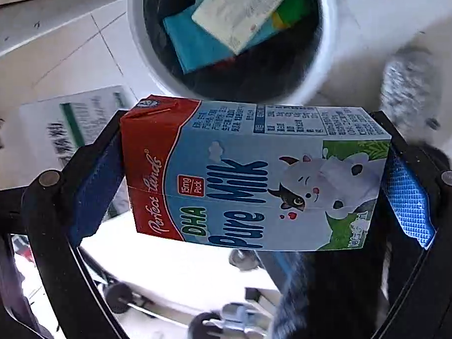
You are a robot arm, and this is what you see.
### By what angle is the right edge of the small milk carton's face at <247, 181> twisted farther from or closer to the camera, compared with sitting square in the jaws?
closer by 4°

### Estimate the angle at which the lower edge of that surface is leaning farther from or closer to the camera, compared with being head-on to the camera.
farther by 30°

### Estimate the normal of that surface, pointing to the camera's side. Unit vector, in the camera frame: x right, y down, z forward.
(-0.13, 0.47, -0.87)

